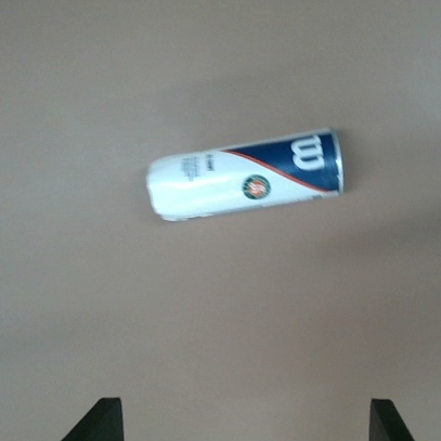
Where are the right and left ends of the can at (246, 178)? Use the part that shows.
(341, 160) and (149, 196)
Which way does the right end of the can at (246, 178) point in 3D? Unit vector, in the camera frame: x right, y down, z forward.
x=0.97, y=-0.18, z=-0.17
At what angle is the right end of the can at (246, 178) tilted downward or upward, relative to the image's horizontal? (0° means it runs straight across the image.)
11° up
